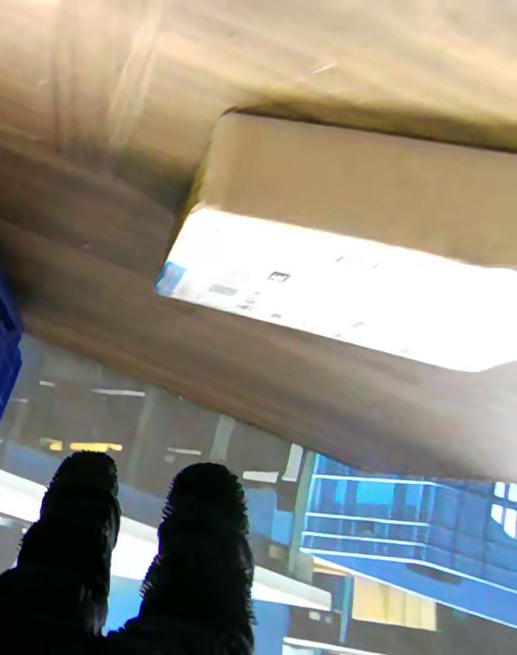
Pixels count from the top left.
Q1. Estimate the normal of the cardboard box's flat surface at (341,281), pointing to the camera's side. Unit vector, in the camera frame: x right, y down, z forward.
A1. x=-0.16, y=0.89, z=-0.43

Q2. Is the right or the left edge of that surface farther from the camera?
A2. Left

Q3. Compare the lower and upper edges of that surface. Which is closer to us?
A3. Upper

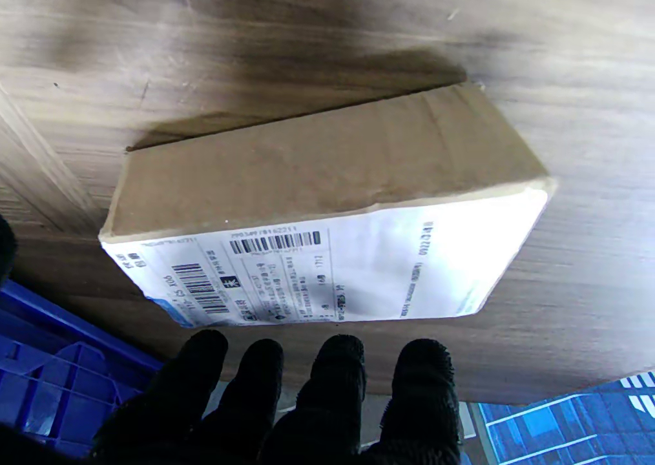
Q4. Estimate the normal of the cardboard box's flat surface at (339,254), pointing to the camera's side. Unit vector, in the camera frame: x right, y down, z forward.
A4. x=0.10, y=0.78, z=-0.61

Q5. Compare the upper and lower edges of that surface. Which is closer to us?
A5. Upper

